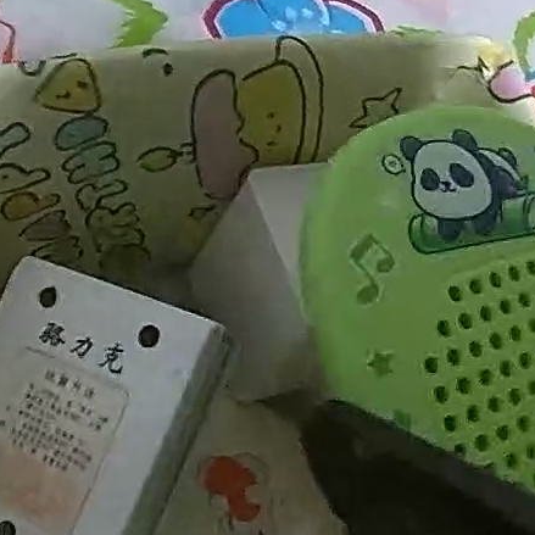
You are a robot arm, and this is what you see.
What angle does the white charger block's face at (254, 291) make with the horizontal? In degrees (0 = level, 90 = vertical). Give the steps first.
Normal (right, down, forward): x=-0.86, y=0.16, z=-0.49
Up: x=0.31, y=-0.42, z=-0.85
Result: 85 degrees
